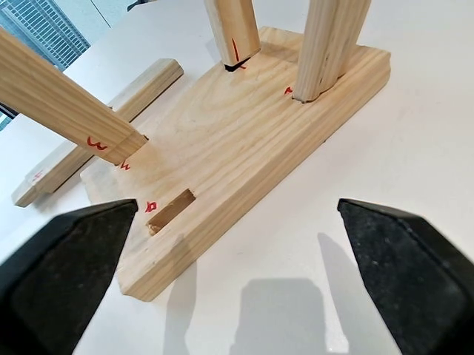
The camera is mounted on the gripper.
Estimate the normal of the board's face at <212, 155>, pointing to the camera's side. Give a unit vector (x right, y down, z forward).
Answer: x=-0.34, y=-0.54, z=-0.77
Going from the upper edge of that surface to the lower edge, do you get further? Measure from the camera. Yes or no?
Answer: no
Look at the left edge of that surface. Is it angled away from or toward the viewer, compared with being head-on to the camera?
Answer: away from the viewer
